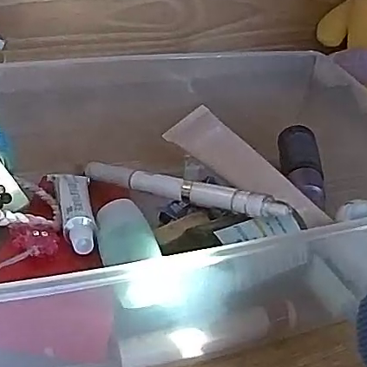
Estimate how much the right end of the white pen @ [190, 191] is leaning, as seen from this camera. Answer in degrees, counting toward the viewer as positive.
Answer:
39
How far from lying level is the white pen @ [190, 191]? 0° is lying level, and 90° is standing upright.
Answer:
20°
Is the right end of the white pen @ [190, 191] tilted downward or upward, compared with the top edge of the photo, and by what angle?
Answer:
Down by 12°
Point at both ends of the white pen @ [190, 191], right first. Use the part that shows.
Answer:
[294, 212] and [85, 169]
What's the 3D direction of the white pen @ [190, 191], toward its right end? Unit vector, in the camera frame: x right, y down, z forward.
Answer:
(0.78, 0.15, -0.61)
